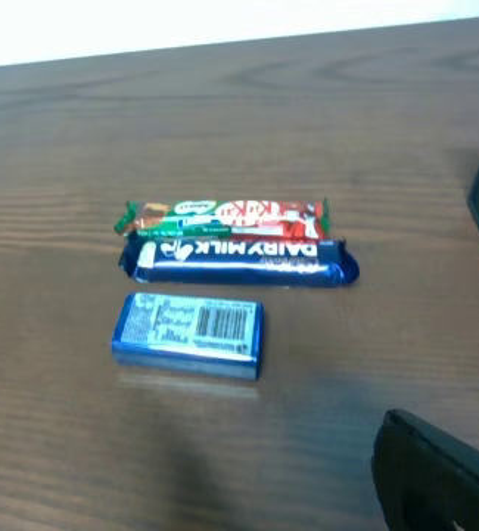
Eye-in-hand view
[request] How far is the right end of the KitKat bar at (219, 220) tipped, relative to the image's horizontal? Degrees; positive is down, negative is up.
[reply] 1
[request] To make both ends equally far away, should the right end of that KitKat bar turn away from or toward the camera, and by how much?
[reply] Turn it 7 deg away from the camera
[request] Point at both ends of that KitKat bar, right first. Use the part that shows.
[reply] (328, 222) and (115, 218)
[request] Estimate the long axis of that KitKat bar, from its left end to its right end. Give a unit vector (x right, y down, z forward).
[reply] (1.00, 0.04, -0.08)
